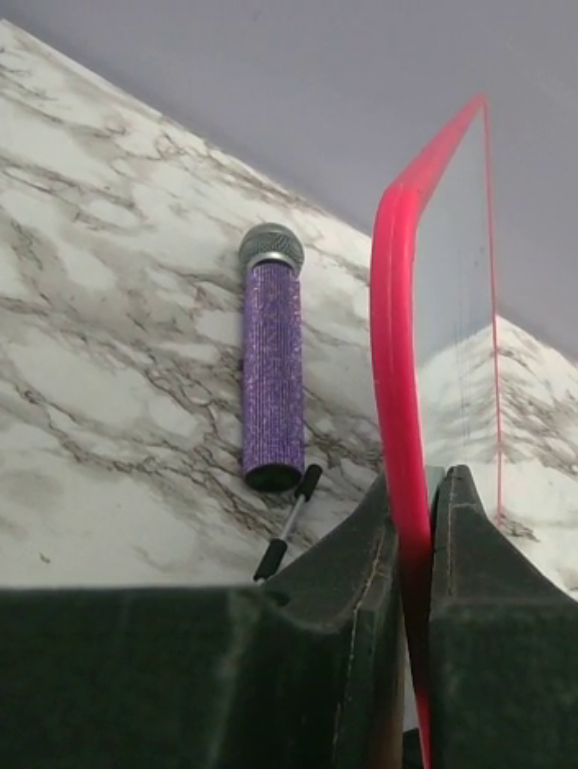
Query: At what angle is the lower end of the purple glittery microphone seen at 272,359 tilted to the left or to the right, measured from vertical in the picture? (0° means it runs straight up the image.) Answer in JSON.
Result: {"direction": "none", "degrees": 0}
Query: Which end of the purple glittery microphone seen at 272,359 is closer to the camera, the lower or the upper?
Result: The lower end
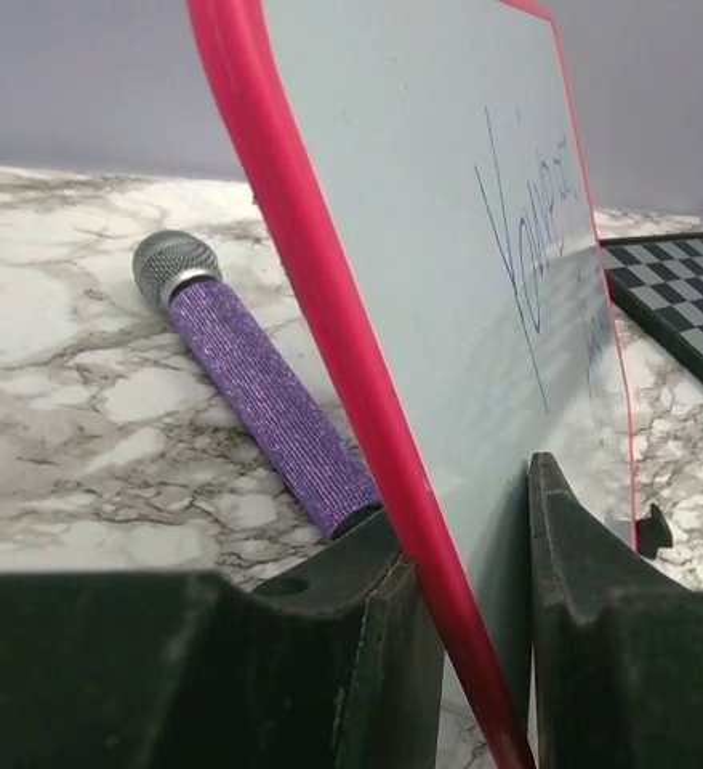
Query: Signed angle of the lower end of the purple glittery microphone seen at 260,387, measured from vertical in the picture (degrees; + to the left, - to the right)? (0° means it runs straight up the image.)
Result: -35
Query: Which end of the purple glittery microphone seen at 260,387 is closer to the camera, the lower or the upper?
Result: The lower end
